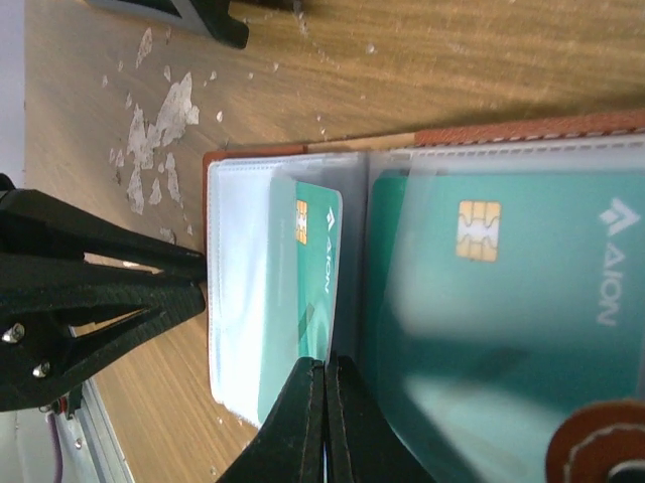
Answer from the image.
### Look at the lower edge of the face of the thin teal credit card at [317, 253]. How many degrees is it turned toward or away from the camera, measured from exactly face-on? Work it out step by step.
Normal (right, down, forward): [-0.88, -0.01, -0.48]
Result: away by 1 degree

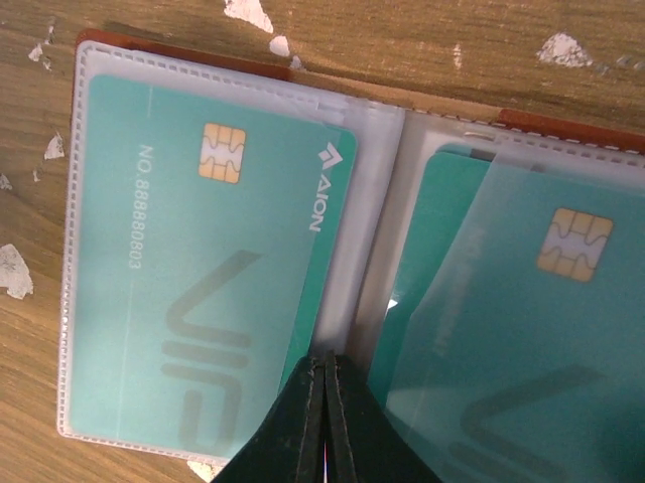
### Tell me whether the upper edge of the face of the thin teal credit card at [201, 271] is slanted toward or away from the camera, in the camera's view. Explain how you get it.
Normal (right, down, forward): [-0.11, 0.22, -0.97]
Result: toward

